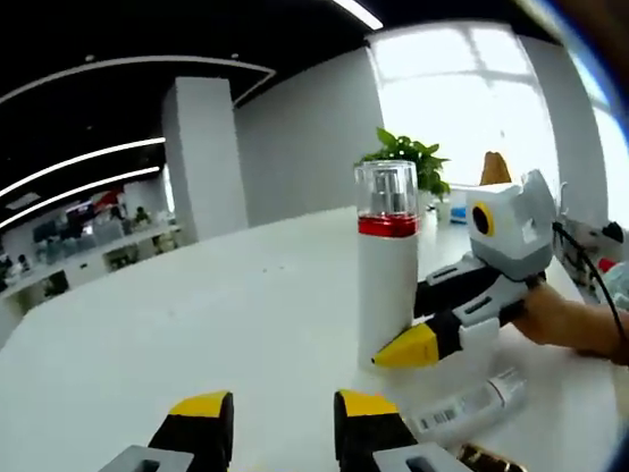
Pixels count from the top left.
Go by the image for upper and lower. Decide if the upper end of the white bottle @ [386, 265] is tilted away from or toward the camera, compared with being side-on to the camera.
Toward the camera.
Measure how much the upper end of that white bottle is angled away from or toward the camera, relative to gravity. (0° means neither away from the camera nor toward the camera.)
Away from the camera by 4°.
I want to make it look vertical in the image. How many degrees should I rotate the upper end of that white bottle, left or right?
Turn it left by 5°.
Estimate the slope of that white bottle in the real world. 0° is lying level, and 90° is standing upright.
85°.
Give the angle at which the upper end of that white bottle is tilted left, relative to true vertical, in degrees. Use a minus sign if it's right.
-4
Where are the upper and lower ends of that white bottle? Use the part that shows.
[388, 160] and [371, 368]
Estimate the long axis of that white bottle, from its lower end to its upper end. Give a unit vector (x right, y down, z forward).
x=-0.01, y=-0.99, z=-0.15
